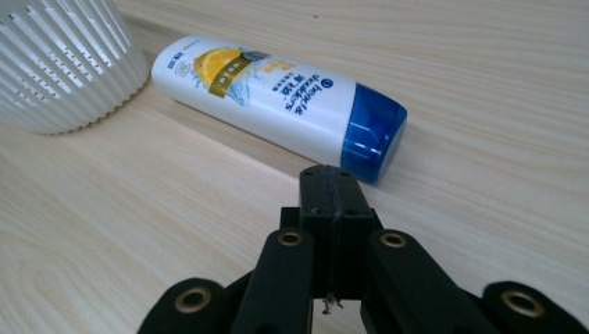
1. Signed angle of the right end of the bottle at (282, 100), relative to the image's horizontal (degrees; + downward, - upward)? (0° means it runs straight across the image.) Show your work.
Ends: right (397, 145); left (156, 52)
Result: 21
